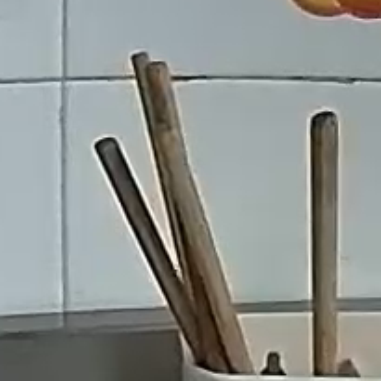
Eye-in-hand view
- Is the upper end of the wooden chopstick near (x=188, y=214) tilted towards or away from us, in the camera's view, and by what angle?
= 4° towards us
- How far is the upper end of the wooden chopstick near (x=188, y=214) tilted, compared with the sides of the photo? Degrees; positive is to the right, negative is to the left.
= -16
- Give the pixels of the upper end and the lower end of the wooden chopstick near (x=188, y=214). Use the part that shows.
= (x=142, y=53) and (x=232, y=374)
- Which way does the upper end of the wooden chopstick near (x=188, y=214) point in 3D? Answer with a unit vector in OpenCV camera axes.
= [-0.27, -0.96, -0.06]
